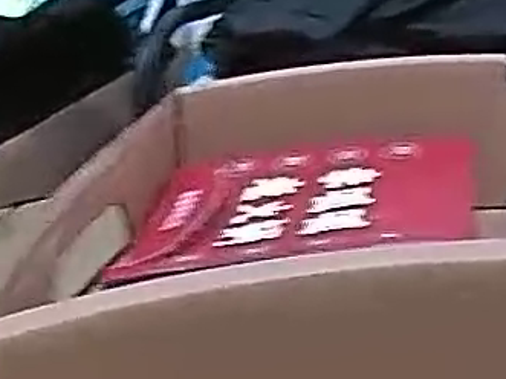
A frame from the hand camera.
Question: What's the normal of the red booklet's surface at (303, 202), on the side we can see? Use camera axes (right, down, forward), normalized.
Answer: (-0.12, -0.94, -0.33)

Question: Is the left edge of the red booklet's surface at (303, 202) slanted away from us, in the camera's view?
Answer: yes

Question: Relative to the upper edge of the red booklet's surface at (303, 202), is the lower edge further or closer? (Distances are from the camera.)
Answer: closer

